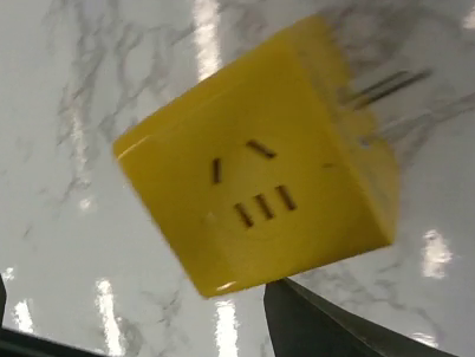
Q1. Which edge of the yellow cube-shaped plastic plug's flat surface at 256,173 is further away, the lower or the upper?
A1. Lower.

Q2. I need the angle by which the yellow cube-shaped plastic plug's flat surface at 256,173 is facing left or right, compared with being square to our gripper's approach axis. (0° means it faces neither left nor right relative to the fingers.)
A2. Left by 29°.

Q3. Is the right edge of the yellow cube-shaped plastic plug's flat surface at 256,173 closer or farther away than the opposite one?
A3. Closer.

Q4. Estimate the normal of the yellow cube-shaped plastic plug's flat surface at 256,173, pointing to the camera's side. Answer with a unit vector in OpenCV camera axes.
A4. [-0.28, 0.36, -0.89]

